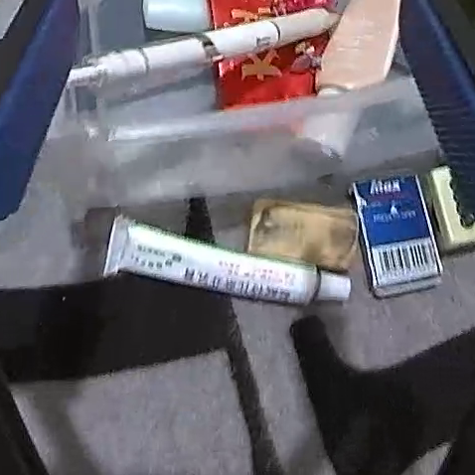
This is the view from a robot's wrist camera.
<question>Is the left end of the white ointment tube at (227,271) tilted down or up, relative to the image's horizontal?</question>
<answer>up</answer>
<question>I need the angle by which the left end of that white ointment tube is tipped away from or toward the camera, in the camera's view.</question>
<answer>toward by 5 degrees</answer>
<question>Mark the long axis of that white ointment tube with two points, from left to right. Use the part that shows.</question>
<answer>(107,238) and (349,294)</answer>
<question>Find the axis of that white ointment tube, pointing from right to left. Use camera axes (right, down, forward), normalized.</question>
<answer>(-0.97, -0.25, -0.08)</answer>
